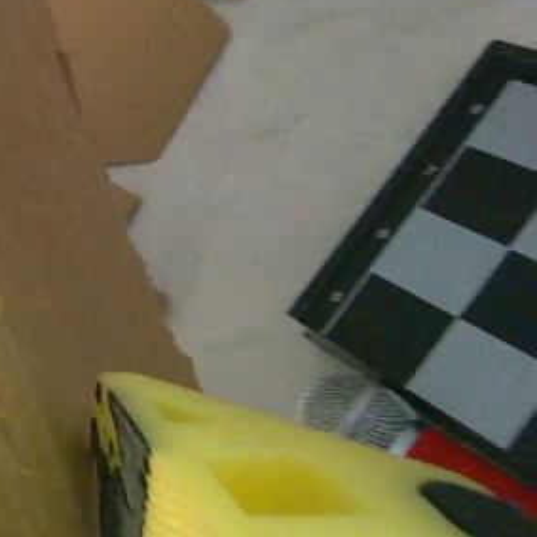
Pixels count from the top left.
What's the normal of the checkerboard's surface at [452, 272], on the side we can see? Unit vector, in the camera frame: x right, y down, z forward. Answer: (-0.22, -0.34, -0.92)
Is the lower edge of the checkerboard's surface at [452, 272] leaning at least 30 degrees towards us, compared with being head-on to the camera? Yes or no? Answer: no
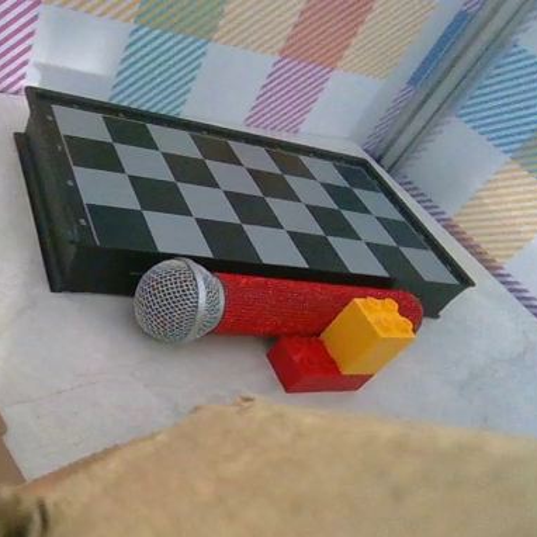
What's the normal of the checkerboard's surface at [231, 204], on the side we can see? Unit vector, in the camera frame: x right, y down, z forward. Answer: (0.50, -0.71, -0.50)
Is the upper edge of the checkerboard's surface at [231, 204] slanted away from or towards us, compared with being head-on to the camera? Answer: away from us
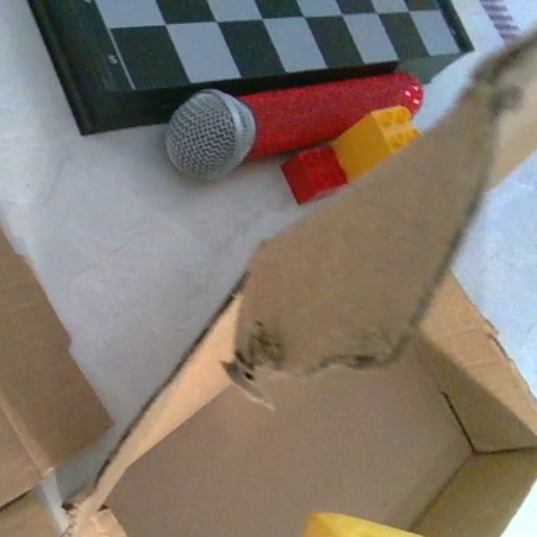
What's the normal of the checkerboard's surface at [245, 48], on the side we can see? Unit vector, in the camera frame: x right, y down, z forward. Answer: (0.61, -0.34, -0.72)
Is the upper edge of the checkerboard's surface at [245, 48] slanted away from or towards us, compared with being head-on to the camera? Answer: away from us
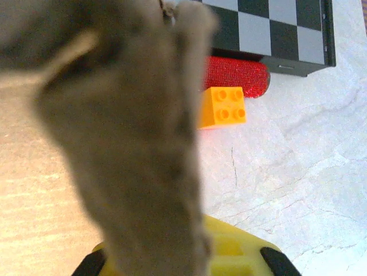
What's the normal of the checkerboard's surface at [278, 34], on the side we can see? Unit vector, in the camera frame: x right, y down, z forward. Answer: (0.38, -0.06, -0.92)
